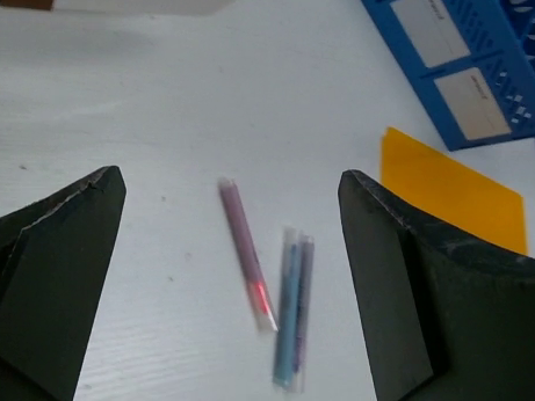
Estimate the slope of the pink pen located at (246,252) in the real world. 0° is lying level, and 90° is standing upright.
1°

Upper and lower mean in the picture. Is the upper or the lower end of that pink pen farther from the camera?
Lower

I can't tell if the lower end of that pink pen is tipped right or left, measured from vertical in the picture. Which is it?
Right

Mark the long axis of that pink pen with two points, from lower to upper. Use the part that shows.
(269,332) and (225,178)

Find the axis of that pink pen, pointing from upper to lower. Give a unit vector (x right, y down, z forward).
[0.27, 0.95, 0.15]

